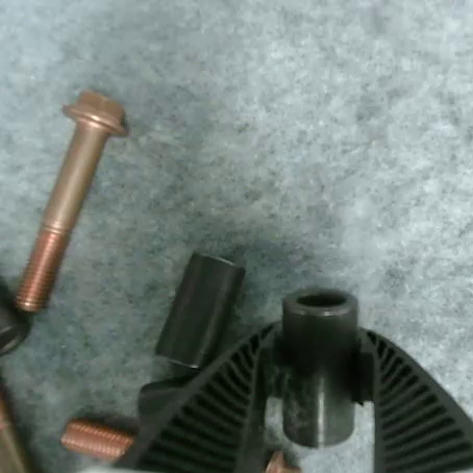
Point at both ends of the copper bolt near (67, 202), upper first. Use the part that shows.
(105, 96) and (28, 311)
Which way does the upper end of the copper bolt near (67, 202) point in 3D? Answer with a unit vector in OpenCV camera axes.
[0.30, -0.95, 0.06]
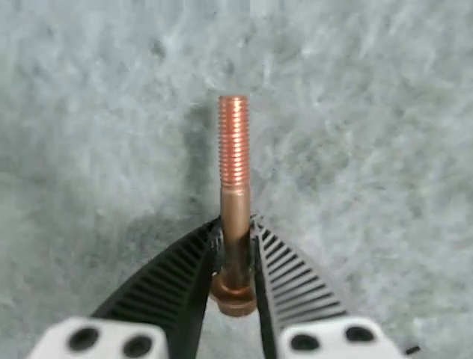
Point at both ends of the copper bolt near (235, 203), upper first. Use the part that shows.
(233, 95) and (238, 316)
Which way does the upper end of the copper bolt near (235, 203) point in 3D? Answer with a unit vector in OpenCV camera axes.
[-0.02, -0.96, -0.29]
